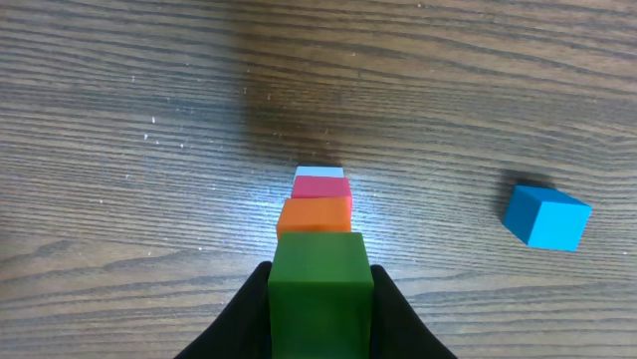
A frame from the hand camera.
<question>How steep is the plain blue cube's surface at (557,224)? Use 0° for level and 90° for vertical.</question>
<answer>2 degrees</answer>
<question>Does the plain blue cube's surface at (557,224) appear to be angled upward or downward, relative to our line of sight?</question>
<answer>downward</answer>
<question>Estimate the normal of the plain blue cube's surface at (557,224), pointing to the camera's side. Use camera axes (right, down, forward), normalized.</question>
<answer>(-0.04, 0.27, -0.96)</answer>
